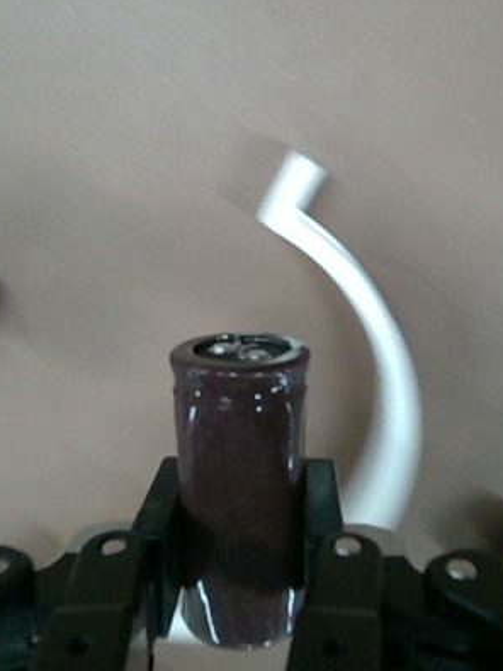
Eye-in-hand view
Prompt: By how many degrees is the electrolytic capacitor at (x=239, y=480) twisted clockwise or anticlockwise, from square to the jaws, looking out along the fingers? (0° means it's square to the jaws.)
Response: 0°

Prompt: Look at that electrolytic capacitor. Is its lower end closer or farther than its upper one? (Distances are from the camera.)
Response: farther

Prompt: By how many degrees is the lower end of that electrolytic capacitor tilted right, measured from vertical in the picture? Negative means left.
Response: 2

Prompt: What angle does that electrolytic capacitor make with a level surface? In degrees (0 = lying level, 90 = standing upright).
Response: 3°

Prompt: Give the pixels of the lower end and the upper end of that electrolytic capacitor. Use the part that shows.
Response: (x=245, y=647) and (x=234, y=333)

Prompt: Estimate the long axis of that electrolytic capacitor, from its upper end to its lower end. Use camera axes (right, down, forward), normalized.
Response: [0.03, 0.98, 0.21]

